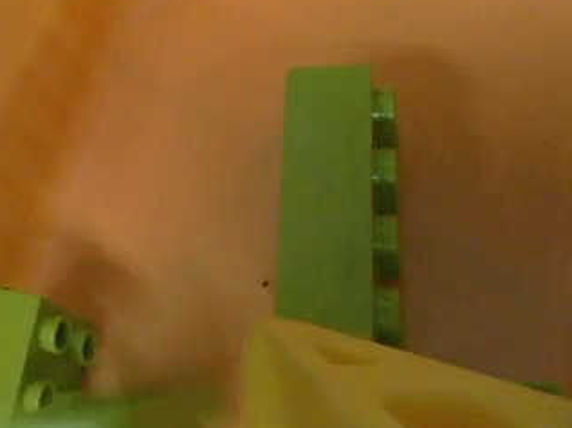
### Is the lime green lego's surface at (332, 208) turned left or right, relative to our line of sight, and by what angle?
Left by 8 degrees

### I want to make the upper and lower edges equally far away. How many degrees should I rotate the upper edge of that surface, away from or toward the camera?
Turn it toward the camera by 20 degrees

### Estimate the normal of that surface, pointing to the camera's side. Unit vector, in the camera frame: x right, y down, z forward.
[-0.17, -0.34, -0.92]

